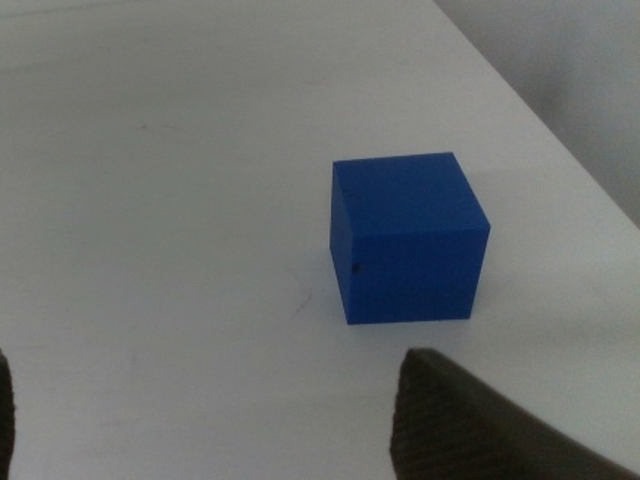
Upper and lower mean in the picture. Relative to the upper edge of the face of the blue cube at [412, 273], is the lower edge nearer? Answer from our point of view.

Nope.

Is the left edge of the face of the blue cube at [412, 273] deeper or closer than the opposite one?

Closer.

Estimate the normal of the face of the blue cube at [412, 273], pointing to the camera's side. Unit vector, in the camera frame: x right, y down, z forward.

(0.11, 0.65, -0.75)

